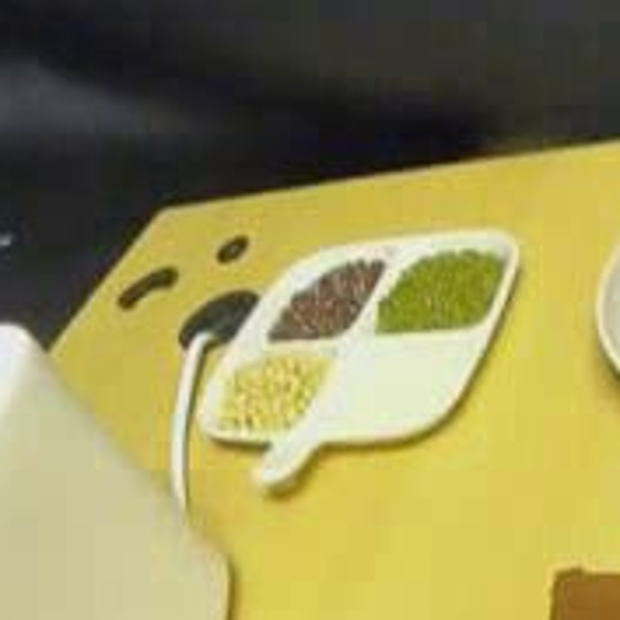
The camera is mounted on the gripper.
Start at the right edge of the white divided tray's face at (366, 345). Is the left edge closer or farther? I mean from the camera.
farther

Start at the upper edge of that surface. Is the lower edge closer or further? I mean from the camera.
closer

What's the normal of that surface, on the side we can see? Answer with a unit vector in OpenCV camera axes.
[-0.40, -0.73, -0.55]

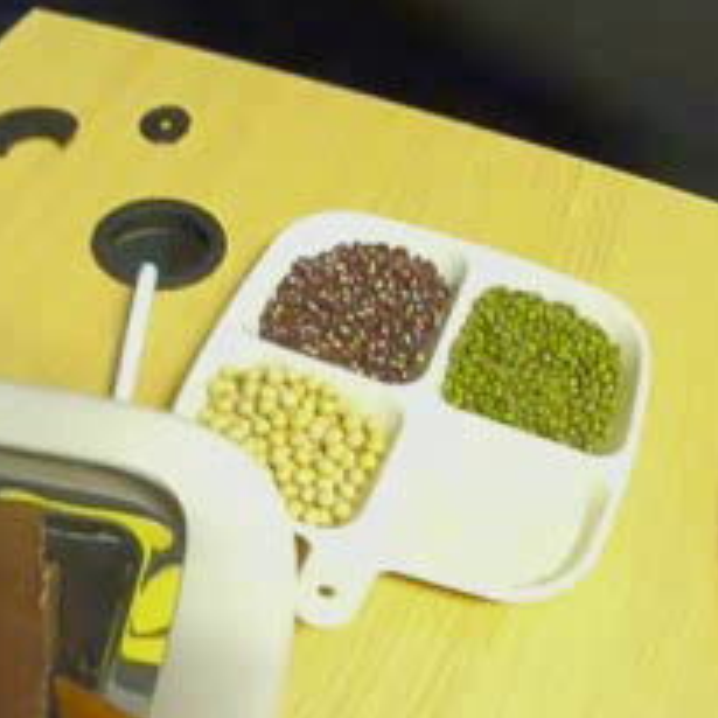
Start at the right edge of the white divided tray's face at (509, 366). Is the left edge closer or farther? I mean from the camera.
closer

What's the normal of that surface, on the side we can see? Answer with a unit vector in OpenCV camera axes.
[0.18, -0.60, -0.78]

